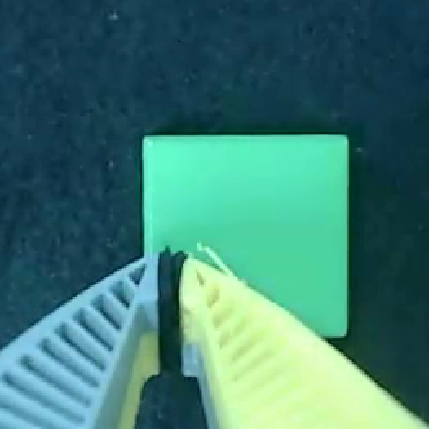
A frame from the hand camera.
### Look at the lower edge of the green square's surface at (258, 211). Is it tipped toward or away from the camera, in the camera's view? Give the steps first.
Normal (right, down, forward): [-0.03, 0.15, -0.99]
Result: away

